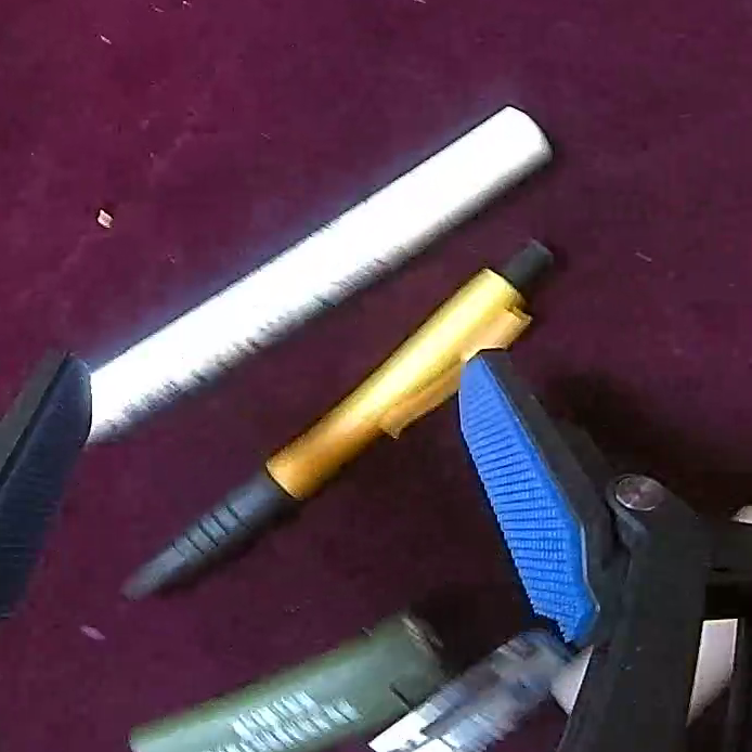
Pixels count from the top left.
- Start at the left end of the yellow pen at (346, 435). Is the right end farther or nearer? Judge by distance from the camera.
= Nearer
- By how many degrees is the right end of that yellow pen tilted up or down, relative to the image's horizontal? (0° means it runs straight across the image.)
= 39° up
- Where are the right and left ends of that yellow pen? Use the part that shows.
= (549, 251) and (126, 596)
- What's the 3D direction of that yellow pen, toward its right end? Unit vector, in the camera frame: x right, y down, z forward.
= [0.75, -0.65, -0.10]
